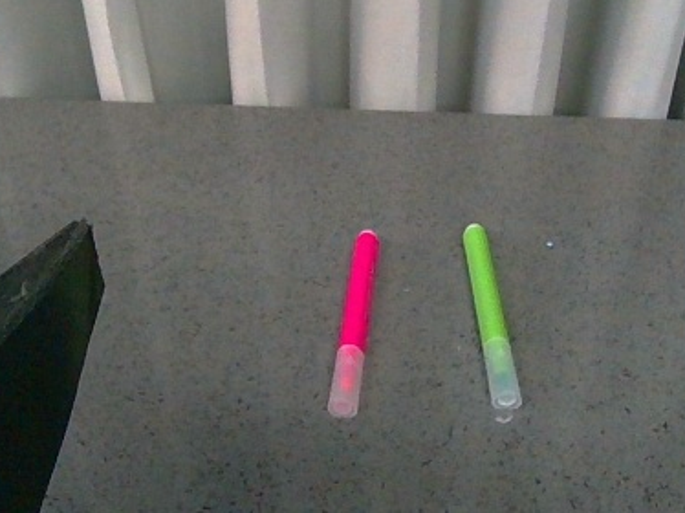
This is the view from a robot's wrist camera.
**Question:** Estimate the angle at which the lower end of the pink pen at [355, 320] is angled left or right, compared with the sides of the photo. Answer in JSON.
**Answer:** {"direction": "left", "degrees": 9}

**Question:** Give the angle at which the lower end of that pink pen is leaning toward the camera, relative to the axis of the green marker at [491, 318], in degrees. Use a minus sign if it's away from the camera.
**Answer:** -1

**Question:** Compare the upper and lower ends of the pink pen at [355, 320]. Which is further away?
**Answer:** the upper end

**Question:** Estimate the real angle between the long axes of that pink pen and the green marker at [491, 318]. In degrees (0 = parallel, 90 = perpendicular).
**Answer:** 6°

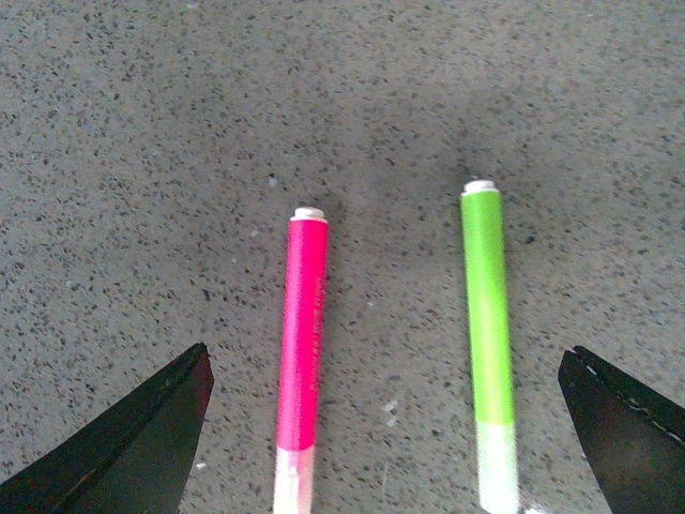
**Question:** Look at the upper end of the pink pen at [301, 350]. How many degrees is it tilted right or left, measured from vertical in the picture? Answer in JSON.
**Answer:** {"direction": "right", "degrees": 4}

